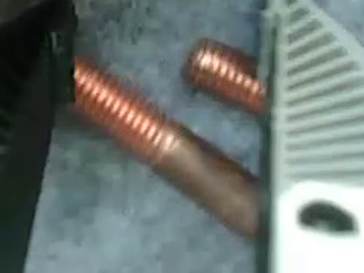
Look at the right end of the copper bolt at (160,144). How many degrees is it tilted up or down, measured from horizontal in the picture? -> 36° down
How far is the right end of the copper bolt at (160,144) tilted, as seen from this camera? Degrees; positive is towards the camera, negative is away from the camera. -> -6
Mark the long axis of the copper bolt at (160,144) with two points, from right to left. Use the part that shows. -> (263,220) and (65,74)
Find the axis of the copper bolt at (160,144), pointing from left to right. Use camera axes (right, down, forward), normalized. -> [0.82, 0.56, 0.12]
